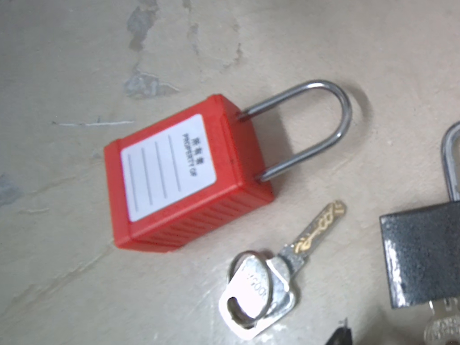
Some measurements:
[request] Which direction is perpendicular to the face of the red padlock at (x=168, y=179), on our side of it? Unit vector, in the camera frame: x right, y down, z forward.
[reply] (-0.57, -0.31, -0.76)
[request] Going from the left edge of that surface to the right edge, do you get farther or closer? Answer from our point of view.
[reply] closer
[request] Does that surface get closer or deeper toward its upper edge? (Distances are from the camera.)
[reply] deeper
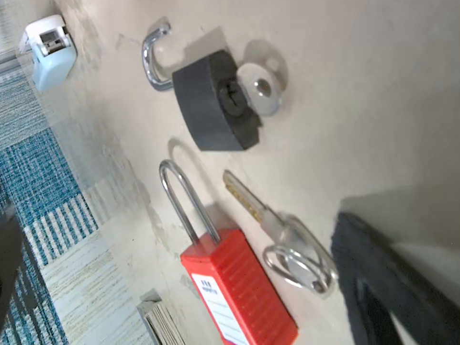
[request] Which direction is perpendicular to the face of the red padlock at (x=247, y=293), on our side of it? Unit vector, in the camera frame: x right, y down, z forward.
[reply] (0.41, -0.17, -0.90)
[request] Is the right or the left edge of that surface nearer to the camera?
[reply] the left edge
